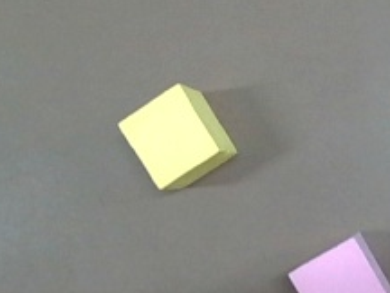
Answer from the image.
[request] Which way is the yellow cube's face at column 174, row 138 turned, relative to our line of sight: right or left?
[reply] left
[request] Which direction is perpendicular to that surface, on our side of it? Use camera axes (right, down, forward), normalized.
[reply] x=-0.33, y=-0.05, z=-0.94
